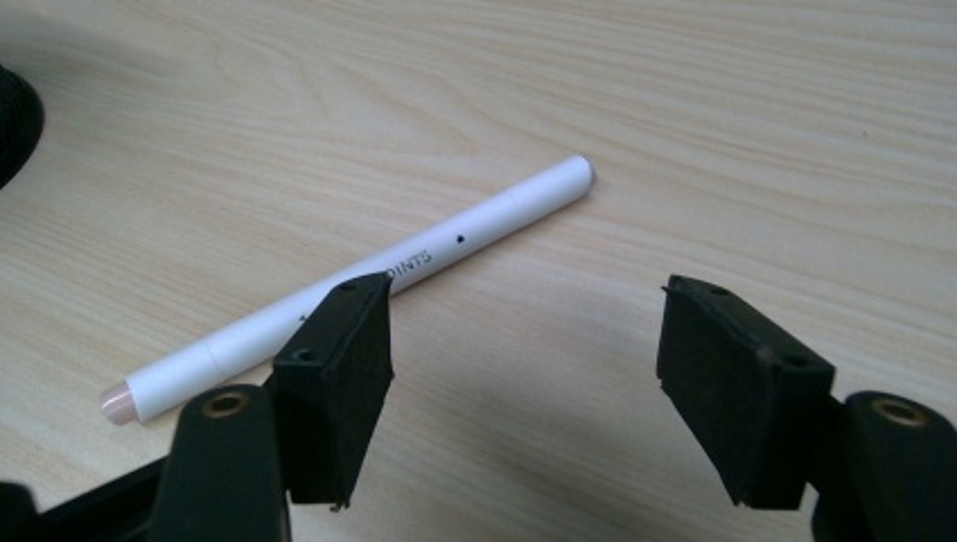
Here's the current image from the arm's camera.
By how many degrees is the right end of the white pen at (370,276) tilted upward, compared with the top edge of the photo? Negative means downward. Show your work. Ends: right (591,169); left (101,408)
Result: 26
